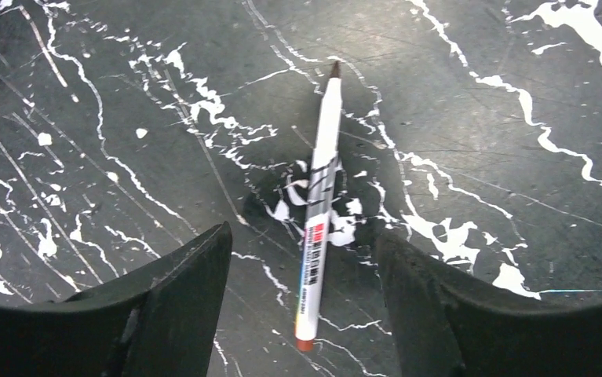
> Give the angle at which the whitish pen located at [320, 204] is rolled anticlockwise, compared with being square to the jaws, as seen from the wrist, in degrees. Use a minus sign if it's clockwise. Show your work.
Ends: upper [335, 61]; lower [304, 351]
Axis, lower to upper (right, down, forward): [0.09, -0.98, -0.19]
Fingers: [0.02, -0.76, 0.65]
Result: -7
